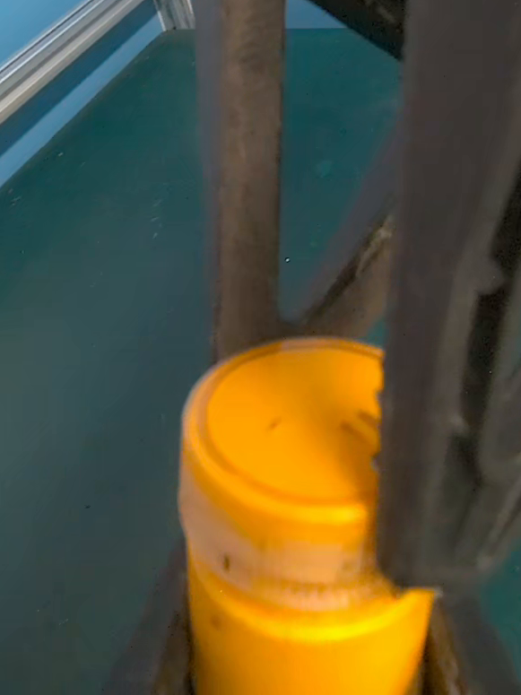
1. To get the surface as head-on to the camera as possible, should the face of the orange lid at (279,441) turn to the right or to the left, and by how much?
turn it left by 3°
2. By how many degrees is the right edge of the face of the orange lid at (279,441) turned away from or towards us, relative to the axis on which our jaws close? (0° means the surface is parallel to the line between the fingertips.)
away by 3°
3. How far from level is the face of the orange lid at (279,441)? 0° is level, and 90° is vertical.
20°
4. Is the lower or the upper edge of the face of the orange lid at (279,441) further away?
upper
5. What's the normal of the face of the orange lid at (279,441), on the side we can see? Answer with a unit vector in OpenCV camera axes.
[0.02, -0.77, -0.63]
